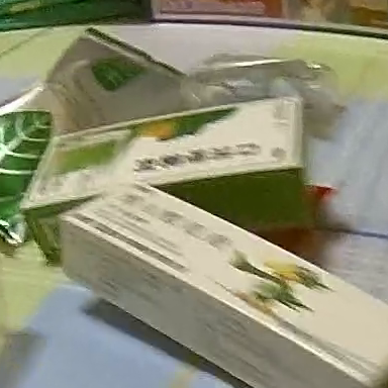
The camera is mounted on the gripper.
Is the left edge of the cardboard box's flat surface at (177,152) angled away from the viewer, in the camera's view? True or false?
true
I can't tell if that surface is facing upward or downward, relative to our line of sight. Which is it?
upward
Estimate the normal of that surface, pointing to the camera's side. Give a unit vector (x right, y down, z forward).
[-0.25, -0.79, -0.56]
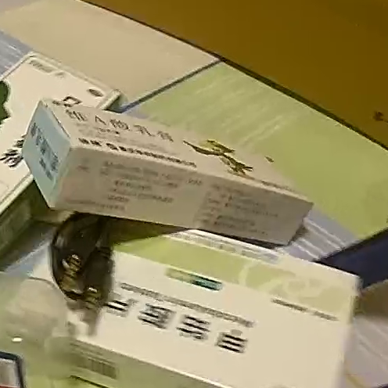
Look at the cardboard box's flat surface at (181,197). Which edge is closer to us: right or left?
the left edge
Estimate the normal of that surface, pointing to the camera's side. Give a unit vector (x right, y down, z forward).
[0.47, 0.53, -0.71]
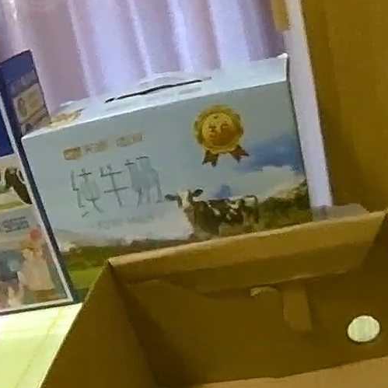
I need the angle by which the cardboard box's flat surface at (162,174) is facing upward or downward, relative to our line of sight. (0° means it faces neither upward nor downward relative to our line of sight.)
20 degrees downward
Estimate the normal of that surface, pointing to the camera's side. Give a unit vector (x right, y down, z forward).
[-0.15, 0.37, -0.92]
